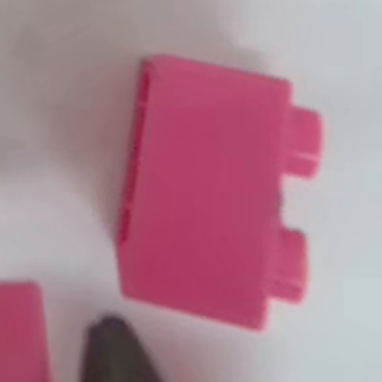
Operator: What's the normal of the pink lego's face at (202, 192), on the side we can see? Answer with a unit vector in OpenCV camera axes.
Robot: (0.16, 0.18, -0.97)
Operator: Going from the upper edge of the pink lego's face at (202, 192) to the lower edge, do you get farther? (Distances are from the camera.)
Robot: yes
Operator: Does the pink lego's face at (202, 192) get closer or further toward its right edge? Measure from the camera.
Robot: further
